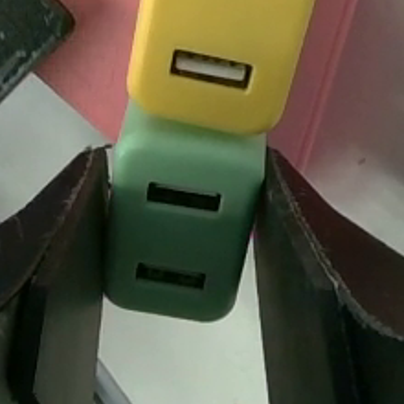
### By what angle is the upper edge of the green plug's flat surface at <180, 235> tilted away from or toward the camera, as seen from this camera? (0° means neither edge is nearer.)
toward by 34°

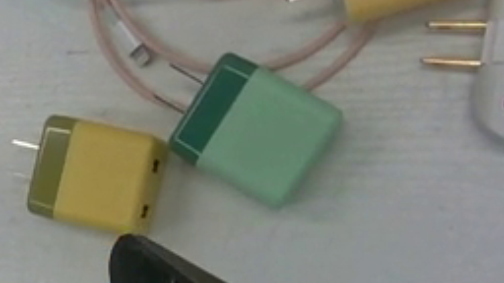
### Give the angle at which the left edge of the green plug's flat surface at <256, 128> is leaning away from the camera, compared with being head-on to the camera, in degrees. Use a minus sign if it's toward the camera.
7

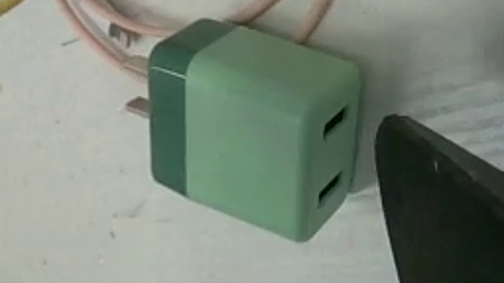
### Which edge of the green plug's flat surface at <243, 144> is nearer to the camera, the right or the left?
right

